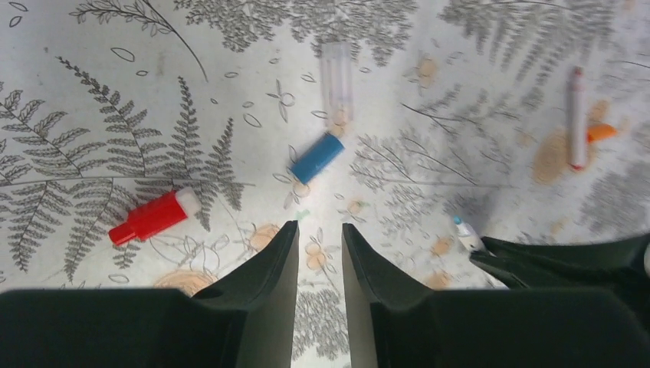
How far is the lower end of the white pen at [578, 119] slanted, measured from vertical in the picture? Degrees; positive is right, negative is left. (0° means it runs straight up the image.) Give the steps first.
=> Ends: lower [579, 169]; upper [576, 66]
Result: 2
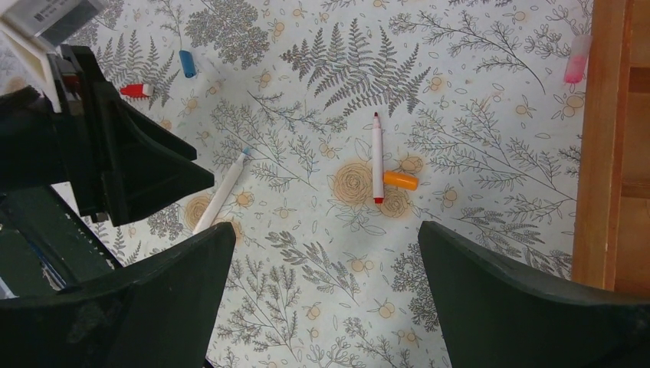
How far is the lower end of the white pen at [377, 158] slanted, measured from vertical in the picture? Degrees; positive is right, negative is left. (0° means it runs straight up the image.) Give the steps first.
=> Ends: lower [378, 203]; upper [376, 112]
Result: 1
